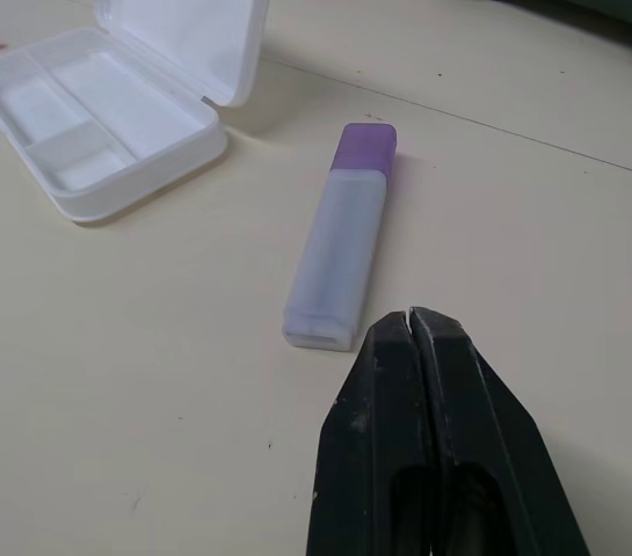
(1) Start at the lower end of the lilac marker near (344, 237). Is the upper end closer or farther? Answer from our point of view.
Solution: Farther
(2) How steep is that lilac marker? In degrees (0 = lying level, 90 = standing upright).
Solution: 5 deg
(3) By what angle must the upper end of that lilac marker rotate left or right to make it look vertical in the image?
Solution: Turn it left by 15 deg
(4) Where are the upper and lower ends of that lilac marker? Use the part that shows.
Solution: (376, 120) and (313, 350)
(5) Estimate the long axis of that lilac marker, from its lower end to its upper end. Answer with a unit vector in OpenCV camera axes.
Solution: [0.24, -0.82, 0.52]
